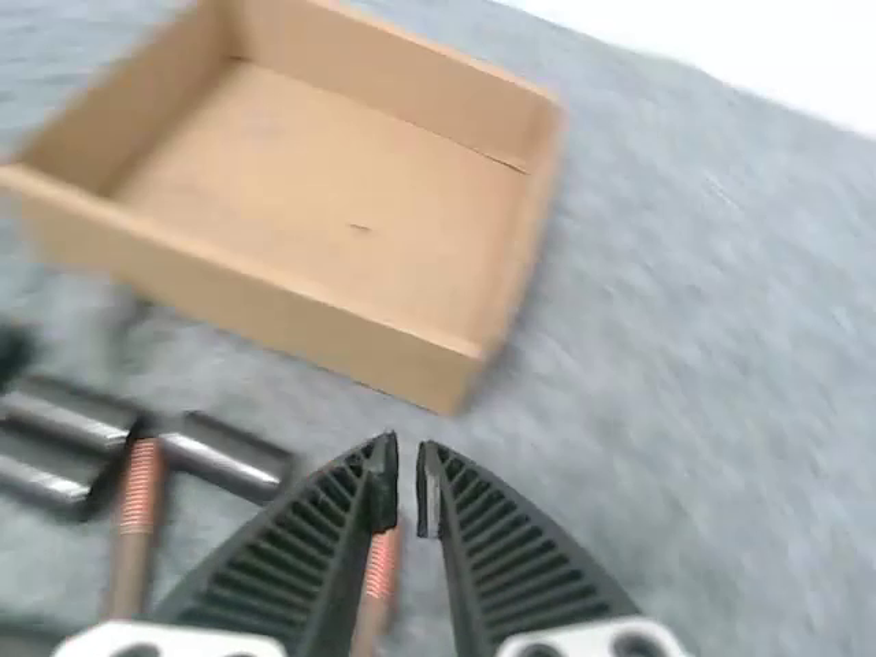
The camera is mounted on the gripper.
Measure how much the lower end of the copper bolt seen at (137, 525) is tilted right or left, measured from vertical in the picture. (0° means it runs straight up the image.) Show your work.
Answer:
Ends: lower (124, 618); upper (149, 438)
Result: left by 8 degrees
